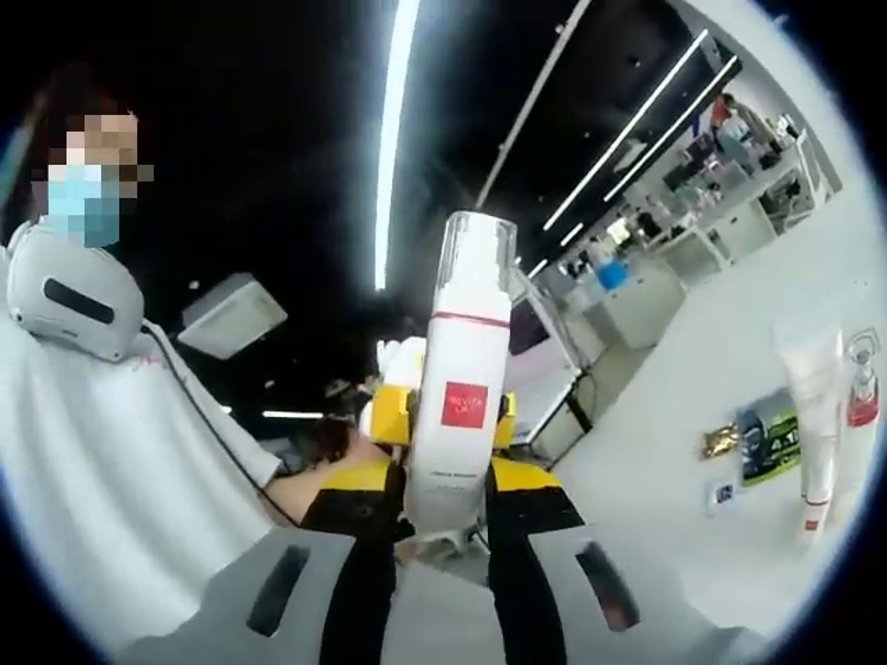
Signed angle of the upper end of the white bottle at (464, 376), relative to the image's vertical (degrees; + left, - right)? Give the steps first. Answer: Ends: upper (485, 214); lower (436, 537)
Result: -9
